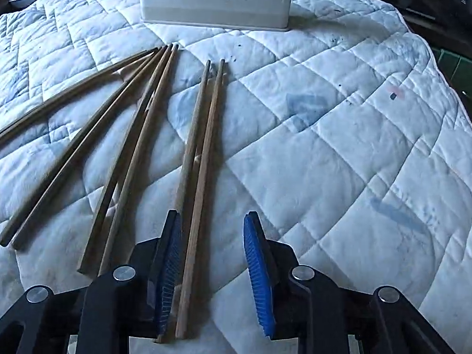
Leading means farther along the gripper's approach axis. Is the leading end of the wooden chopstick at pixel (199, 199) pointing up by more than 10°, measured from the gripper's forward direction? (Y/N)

Y

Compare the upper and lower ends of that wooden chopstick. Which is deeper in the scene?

the upper end

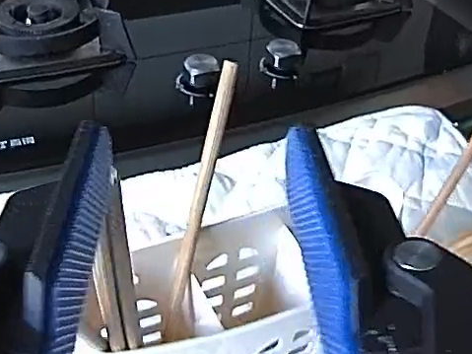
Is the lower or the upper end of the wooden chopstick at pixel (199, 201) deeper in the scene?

the lower end

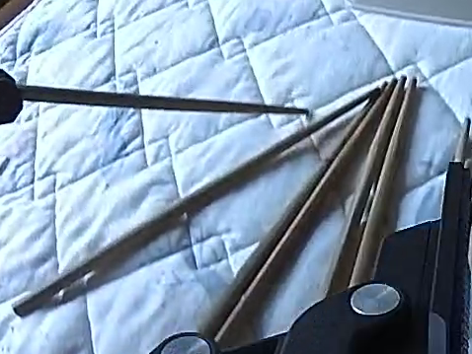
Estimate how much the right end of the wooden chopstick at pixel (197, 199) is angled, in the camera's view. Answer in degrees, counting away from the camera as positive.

3

